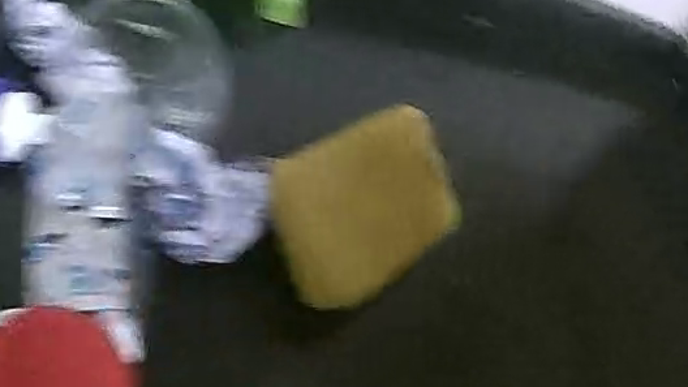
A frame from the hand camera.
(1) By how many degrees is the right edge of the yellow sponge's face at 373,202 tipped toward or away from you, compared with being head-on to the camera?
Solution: away from me by 48°
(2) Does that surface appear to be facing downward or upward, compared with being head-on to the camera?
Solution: upward
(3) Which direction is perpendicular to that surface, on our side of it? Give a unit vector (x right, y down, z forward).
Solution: x=0.70, y=-0.21, z=-0.68
